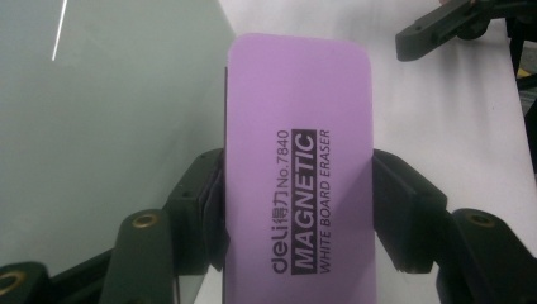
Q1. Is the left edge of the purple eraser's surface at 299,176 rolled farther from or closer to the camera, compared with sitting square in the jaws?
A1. Closer to the camera.

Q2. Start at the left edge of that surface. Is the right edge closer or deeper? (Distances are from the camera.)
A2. Deeper.

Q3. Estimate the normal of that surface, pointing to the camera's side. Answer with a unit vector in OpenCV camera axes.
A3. x=0.16, y=-0.10, z=-0.98

